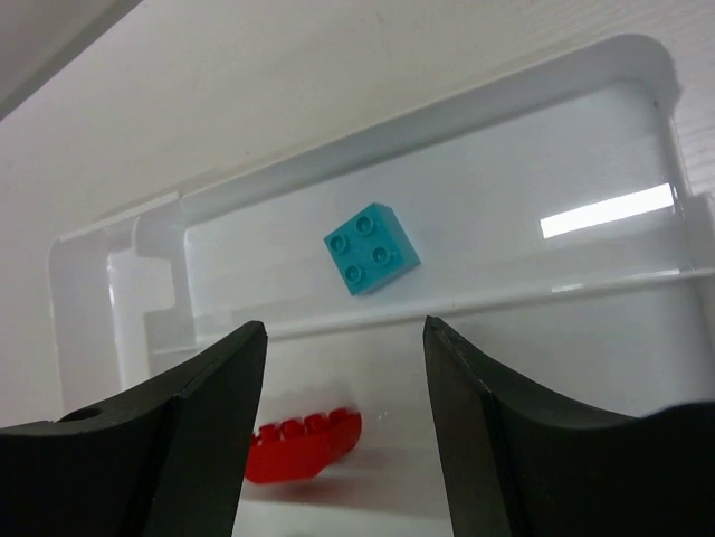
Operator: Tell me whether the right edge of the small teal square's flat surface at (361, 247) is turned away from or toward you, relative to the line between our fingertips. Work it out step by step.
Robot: Normal (right, down, forward): x=-0.48, y=0.01, z=-0.88
Line between the fingertips: x=1.00, y=-0.01, z=-0.01
Result: Toward me.
